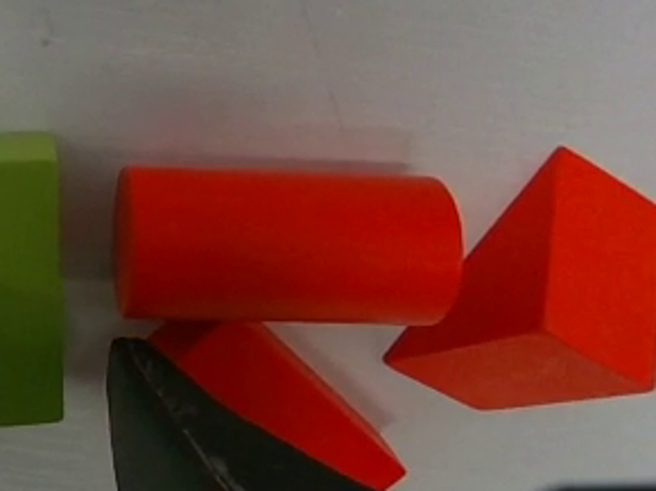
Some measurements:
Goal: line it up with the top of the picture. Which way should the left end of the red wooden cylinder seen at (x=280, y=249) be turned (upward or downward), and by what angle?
turn it down by 1 degree

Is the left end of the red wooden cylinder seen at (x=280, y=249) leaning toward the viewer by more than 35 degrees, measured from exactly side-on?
no

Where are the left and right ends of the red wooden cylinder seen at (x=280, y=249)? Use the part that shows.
(x=116, y=247) and (x=462, y=252)

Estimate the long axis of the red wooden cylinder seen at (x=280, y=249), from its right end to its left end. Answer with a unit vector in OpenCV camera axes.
[-0.93, -0.01, -0.36]

